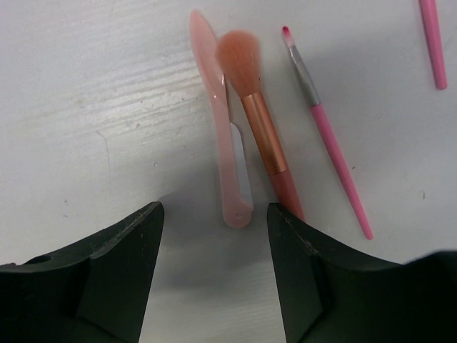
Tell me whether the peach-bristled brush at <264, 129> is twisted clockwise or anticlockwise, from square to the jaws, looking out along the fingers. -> Anticlockwise
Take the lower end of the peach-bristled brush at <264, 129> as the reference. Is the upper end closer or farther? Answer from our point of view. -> Closer
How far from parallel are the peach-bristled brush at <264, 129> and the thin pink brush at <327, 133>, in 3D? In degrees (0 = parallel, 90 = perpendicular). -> 6 deg
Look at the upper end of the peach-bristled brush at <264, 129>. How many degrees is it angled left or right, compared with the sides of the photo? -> Left by 19 deg
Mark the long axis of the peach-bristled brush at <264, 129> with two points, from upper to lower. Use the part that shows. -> <229, 32> and <296, 221>
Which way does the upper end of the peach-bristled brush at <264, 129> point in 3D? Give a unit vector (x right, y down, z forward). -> [-0.36, -0.90, -0.24]
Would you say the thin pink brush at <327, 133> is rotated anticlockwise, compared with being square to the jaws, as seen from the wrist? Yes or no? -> Yes
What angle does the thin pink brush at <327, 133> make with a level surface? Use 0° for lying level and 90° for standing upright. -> 0 deg
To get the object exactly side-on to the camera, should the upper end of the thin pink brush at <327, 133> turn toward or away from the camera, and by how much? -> Turn it away from the camera by 16 deg
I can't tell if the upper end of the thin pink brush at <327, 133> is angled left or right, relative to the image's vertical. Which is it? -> Left
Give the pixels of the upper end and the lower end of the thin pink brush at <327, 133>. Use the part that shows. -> <282, 27> and <370, 239>
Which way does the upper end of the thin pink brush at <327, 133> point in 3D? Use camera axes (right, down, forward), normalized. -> [-0.45, -0.86, -0.22]
